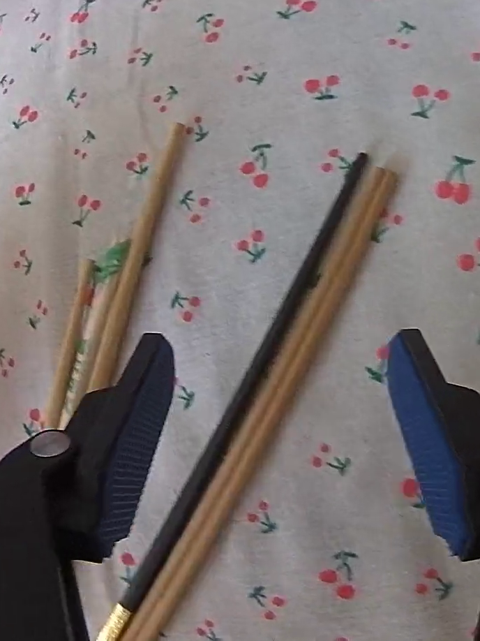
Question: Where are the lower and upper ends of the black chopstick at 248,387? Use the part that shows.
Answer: 125,611 and 365,153

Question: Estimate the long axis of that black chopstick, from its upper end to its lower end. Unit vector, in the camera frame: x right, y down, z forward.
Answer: [-0.45, 0.89, 0.07]

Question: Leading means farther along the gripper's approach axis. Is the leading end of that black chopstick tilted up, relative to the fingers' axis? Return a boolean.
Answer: True

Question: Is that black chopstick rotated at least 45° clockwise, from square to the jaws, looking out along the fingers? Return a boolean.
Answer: False

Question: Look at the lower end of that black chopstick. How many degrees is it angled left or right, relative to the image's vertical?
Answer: Left by 28°

